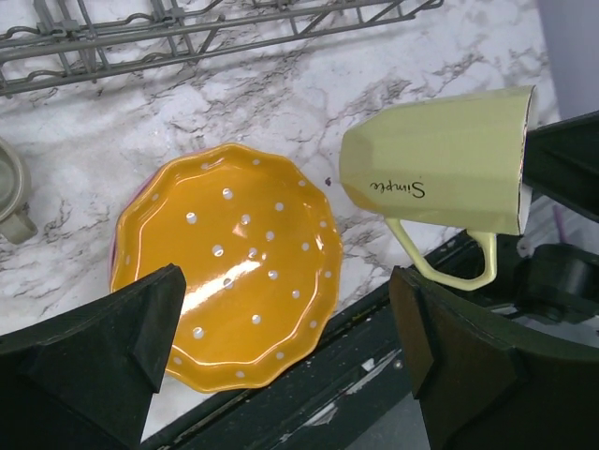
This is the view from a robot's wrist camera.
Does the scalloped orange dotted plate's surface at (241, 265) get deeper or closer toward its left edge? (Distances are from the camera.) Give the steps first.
Normal (right, down, forward): (0.53, -0.01, -0.85)
Result: Closer

